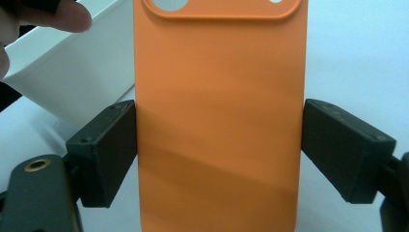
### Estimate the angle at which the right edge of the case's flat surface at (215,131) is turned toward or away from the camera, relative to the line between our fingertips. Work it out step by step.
Normal (right, down, forward): [-0.03, 0.03, -1.00]
Line between the fingertips: [1.00, 0.01, 0.01]
Result: 2 deg toward

